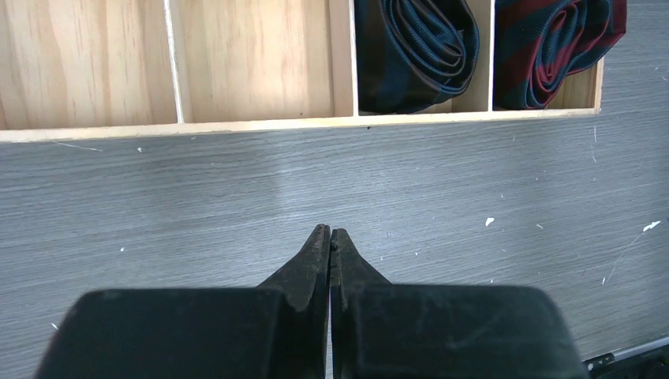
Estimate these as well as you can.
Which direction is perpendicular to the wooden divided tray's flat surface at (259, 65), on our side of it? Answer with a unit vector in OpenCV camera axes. (0.28, 0.13, -0.95)
